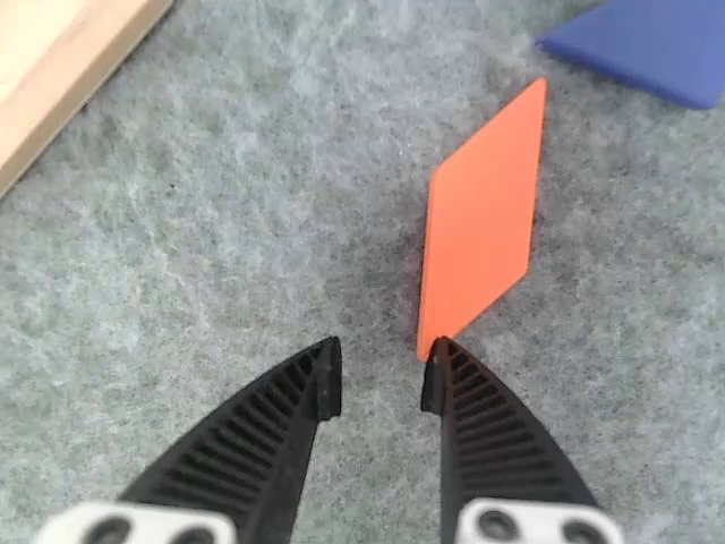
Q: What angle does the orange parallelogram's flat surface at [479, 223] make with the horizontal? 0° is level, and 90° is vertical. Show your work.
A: Normal (right, down, forward): x=0.03, y=0.15, z=-0.99
Up: x=0.01, y=0.12, z=-0.99
Result: 2 deg.
